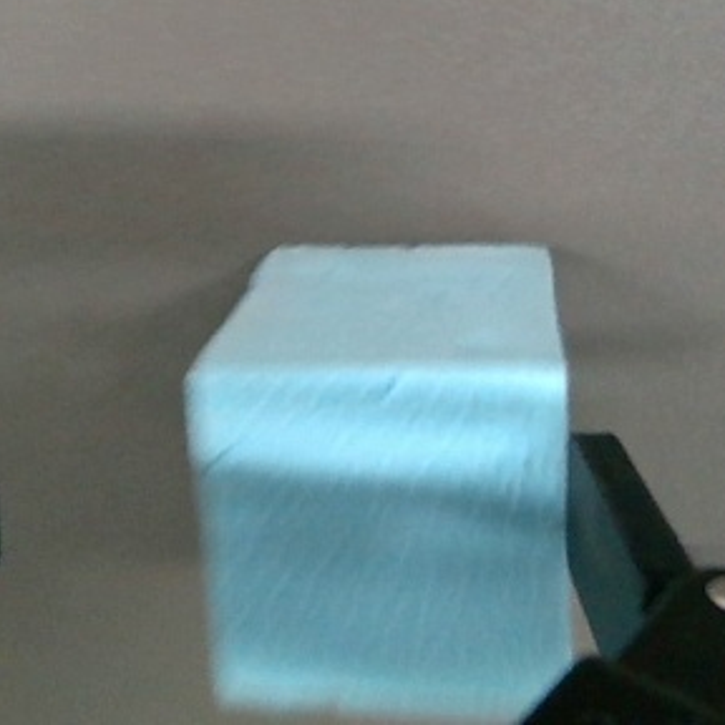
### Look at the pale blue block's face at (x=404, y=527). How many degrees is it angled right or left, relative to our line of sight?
0°

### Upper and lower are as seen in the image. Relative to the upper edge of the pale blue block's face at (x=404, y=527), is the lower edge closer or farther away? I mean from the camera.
Farther away

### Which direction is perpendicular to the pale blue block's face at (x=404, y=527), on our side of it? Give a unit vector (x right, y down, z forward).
x=-0.04, y=0.38, z=-0.92

